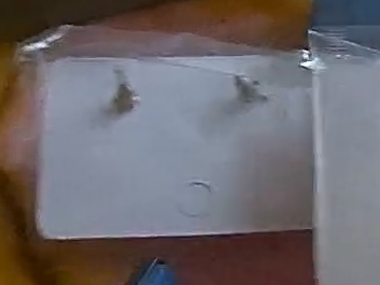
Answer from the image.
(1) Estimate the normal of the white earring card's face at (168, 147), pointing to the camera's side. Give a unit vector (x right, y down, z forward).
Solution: (-0.11, -0.46, -0.88)
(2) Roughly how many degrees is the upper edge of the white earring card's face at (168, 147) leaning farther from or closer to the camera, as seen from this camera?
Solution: 28° farther from the camera.
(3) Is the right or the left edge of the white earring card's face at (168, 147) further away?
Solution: The left edge.
